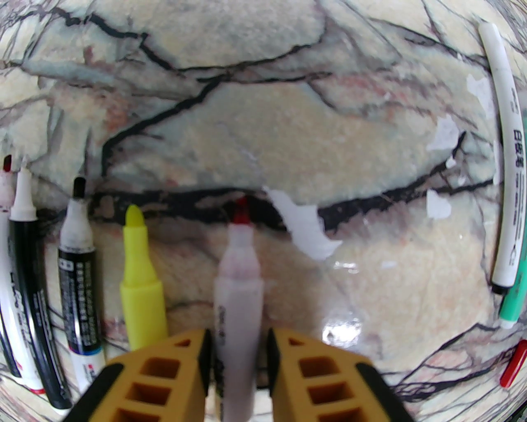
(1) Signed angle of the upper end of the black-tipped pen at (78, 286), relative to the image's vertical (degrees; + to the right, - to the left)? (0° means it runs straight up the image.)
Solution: -4
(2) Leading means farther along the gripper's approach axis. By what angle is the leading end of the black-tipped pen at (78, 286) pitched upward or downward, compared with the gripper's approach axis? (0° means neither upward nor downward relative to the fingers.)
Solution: 63 degrees upward
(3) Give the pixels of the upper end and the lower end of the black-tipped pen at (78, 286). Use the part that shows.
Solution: (80, 176) and (94, 392)
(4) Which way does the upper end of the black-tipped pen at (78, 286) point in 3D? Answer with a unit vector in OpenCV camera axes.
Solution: [0.08, -1.00, -0.01]
